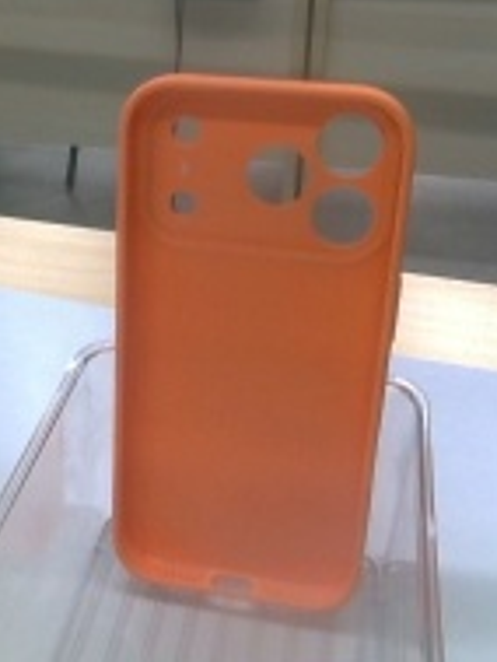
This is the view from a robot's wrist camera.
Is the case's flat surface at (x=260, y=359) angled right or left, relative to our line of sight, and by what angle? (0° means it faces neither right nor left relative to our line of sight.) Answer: left by 6°
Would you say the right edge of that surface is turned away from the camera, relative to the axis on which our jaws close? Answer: no
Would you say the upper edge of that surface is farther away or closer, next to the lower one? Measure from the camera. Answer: closer
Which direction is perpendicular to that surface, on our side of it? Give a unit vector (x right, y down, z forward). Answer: (-0.11, 0.36, -0.93)
